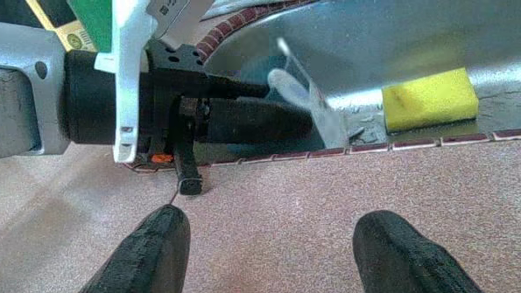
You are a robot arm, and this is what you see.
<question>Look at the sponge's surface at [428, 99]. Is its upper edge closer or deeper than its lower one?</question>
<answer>deeper</answer>
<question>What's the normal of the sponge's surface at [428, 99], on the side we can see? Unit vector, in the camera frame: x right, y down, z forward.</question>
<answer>[-0.44, -0.58, -0.69]</answer>
